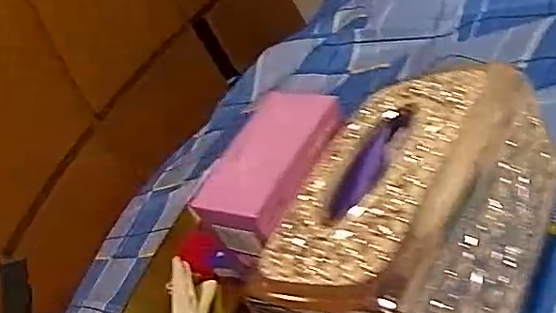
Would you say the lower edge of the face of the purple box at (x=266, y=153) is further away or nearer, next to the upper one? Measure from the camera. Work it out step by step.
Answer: Normal (right, down, forward): (-0.37, -0.74, -0.56)
Result: Nearer
